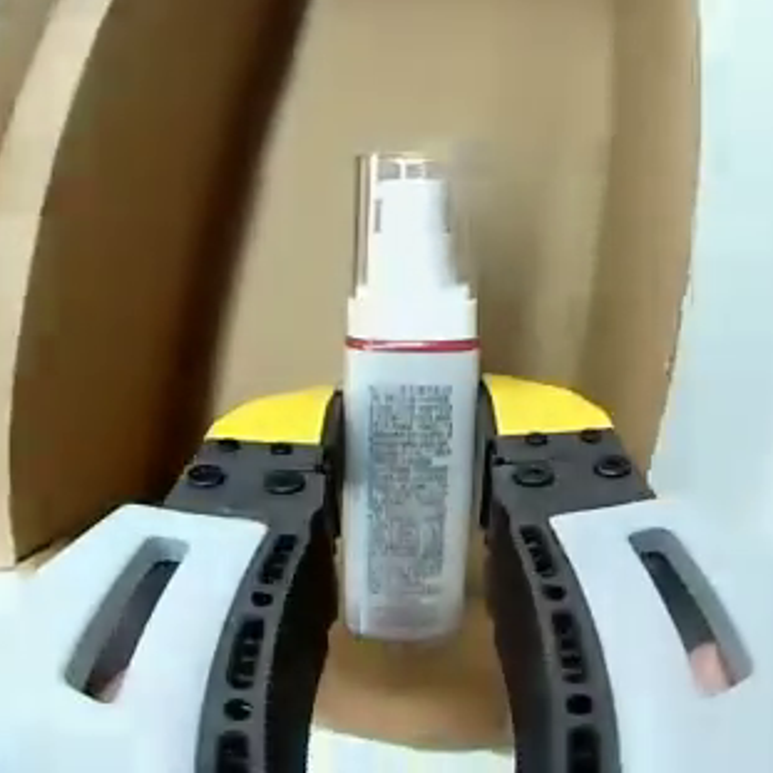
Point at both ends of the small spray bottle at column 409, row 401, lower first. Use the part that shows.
column 411, row 640 and column 405, row 154
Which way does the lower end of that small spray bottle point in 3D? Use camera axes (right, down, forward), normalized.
[0.01, 0.99, 0.12]
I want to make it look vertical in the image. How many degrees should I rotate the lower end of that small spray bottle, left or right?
turn it left by 1°
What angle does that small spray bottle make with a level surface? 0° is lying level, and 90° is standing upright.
3°
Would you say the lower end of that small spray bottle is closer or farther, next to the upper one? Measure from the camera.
farther
